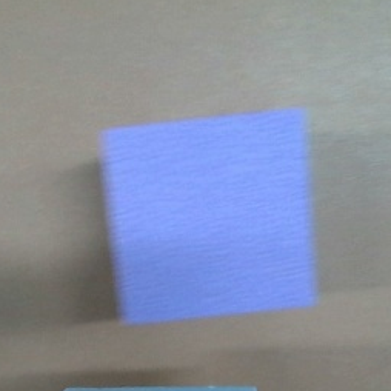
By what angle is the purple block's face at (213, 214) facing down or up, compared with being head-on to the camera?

3° down.

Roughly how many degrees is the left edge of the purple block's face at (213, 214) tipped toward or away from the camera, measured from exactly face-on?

2° toward the camera.

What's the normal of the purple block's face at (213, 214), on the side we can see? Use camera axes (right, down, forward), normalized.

[0.01, 0.02, -1.00]

